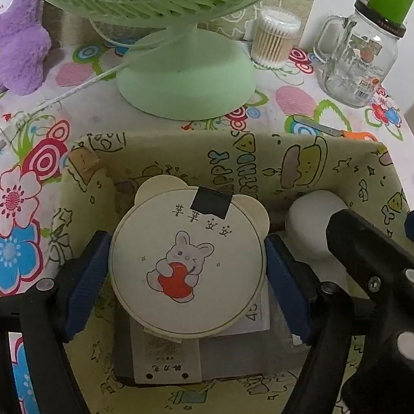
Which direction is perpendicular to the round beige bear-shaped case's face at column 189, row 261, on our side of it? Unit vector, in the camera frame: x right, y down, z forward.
(0.08, -0.36, -0.93)
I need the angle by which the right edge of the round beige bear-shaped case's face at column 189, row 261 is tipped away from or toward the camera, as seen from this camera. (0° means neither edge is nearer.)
1 degree away
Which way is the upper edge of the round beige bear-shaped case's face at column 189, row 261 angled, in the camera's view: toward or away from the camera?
Away
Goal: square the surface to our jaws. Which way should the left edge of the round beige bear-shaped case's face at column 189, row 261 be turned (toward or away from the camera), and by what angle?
Turn it 1 degree toward the camera
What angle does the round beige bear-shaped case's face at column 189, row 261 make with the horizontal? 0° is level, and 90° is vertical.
2 degrees
